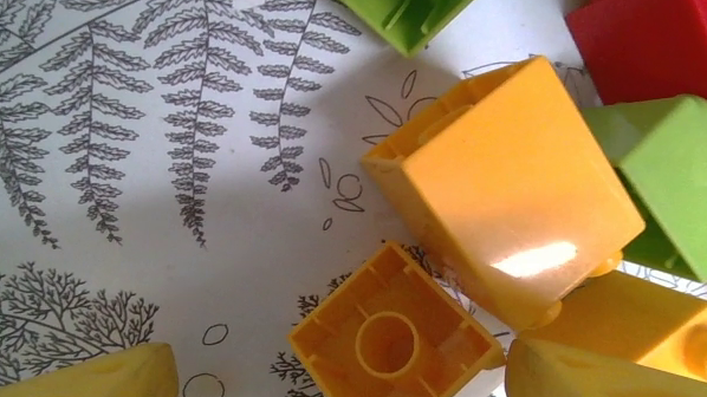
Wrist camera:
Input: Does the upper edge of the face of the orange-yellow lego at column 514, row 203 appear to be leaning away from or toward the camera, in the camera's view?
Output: toward
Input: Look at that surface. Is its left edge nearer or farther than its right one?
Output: nearer
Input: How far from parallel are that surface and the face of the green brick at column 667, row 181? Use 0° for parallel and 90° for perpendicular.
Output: 1°
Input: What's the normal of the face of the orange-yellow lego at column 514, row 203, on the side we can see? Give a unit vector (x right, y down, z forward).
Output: (0.20, 0.12, -0.97)
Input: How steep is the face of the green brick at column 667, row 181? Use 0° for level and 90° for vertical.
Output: 0°
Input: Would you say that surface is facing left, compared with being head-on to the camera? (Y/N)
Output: N
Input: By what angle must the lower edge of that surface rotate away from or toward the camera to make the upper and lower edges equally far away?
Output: turn it toward the camera by 6°
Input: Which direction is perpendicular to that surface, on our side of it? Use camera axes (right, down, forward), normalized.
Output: (0.20, 0.11, -0.97)
